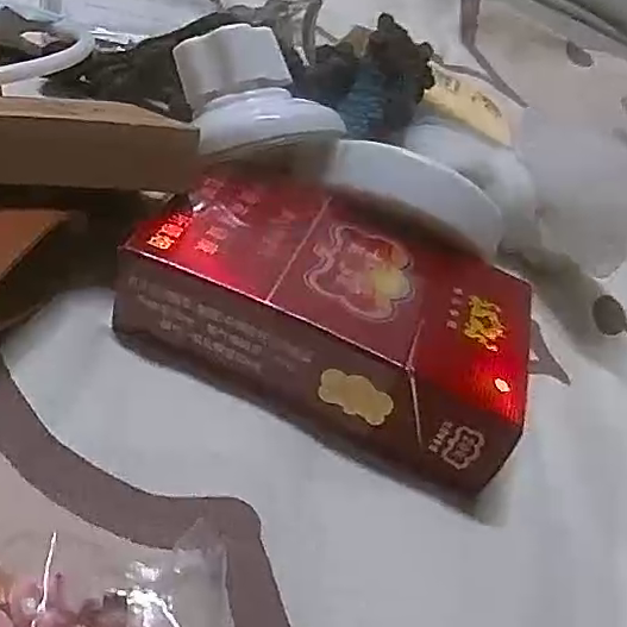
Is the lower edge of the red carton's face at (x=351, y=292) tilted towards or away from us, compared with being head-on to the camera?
towards
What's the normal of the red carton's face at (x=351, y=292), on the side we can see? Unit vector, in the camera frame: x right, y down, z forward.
x=0.27, y=-0.75, z=-0.60
